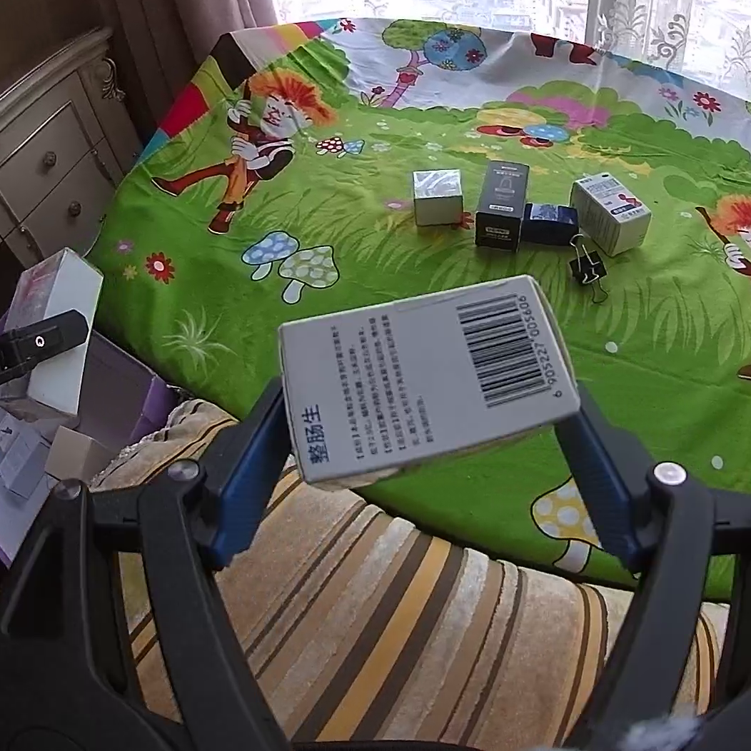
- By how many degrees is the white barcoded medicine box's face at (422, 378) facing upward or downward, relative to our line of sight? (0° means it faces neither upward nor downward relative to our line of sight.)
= 17° up
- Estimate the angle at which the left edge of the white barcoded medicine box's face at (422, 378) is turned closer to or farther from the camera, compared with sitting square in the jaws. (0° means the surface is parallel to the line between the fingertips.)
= 3° closer
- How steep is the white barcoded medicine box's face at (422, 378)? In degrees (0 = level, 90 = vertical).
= 12°
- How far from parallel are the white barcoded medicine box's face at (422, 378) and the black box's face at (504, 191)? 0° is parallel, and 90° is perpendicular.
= 13°
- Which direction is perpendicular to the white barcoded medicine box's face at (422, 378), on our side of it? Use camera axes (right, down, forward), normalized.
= [-0.06, -0.30, -0.95]
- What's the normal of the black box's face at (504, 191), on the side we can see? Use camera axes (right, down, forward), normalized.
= [-0.14, -0.49, -0.86]
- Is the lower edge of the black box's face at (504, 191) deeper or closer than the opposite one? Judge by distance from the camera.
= closer
